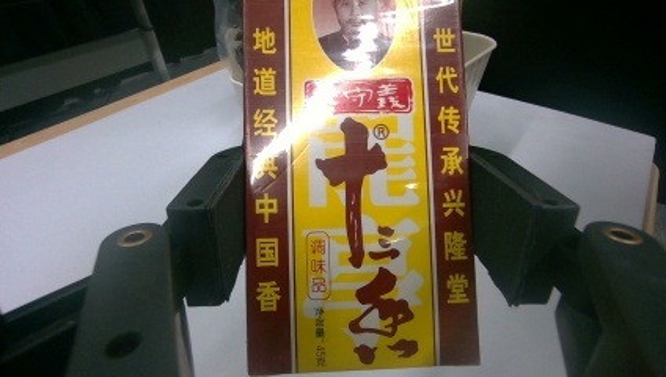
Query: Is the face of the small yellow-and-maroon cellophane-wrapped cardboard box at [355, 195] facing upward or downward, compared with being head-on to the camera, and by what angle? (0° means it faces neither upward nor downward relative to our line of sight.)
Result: Upward by 3 deg.
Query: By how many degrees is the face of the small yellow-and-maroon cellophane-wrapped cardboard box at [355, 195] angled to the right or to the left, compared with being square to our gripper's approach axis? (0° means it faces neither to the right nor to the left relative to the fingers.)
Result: To the right by 3 deg.
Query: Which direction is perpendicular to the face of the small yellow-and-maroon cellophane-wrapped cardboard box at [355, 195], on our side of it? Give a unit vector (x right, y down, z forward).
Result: [0.05, -0.07, -1.00]
